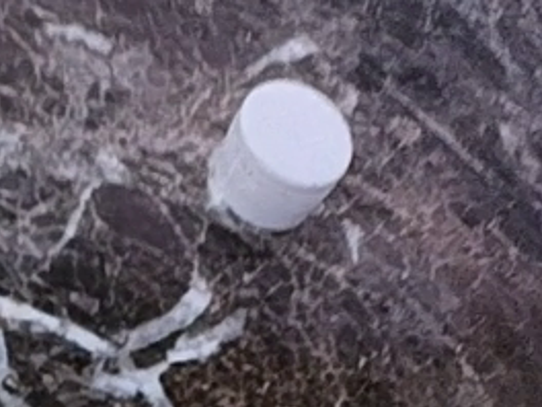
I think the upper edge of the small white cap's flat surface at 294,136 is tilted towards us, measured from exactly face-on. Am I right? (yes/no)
no
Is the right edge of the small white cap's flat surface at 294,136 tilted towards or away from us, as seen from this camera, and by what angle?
19° away from us
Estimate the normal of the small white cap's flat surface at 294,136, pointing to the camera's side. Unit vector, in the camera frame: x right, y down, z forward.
(0.26, -0.36, -0.89)
